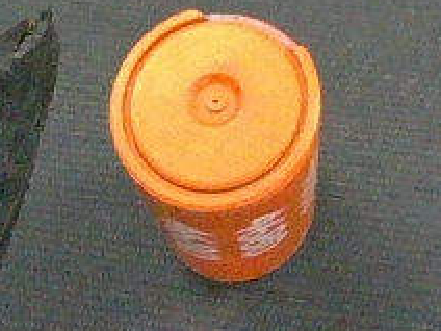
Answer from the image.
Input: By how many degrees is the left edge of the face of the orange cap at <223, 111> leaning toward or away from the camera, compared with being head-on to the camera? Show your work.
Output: Normal (right, down, forward): x=-0.07, y=-0.30, z=-0.95
Result: Away from the camera by 4°
